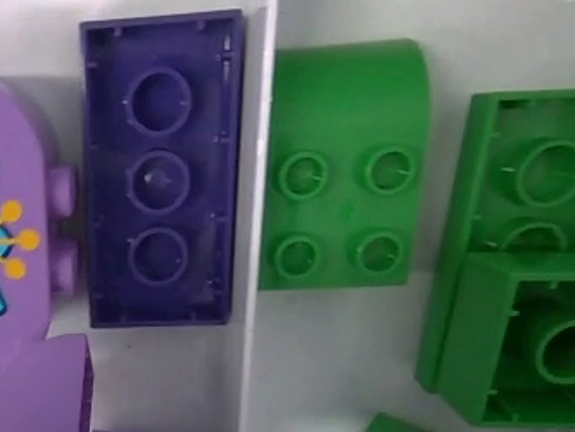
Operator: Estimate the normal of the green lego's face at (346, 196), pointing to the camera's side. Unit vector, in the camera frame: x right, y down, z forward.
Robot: x=0.22, y=0.12, z=-0.97
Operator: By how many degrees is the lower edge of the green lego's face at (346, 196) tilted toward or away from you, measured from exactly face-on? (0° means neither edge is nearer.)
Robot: away by 6°
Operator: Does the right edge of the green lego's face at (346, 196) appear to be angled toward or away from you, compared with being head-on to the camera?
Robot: away
